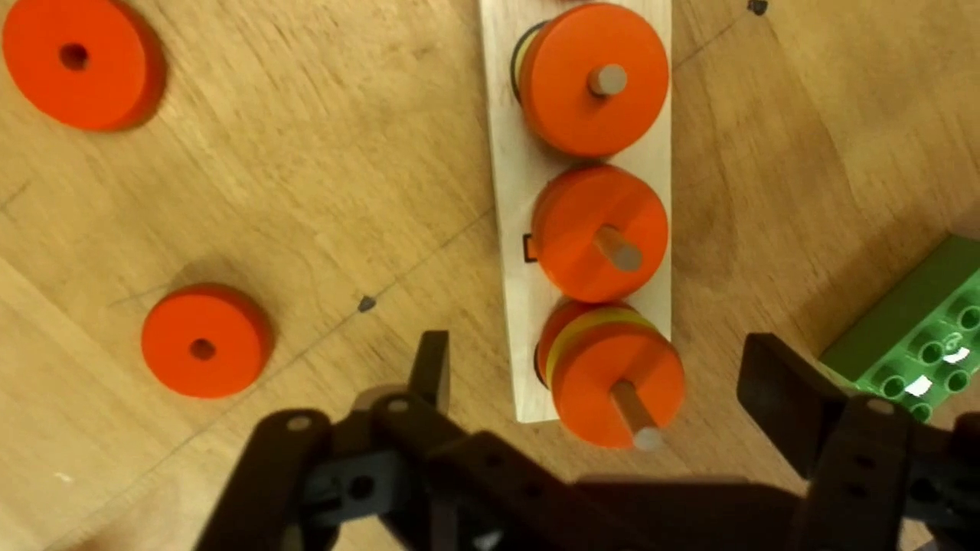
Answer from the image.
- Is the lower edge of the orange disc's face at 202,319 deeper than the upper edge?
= Yes.
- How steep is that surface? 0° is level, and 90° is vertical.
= 1 degree.
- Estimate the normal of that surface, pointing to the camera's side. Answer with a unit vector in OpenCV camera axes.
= [0.10, 0.28, -0.95]
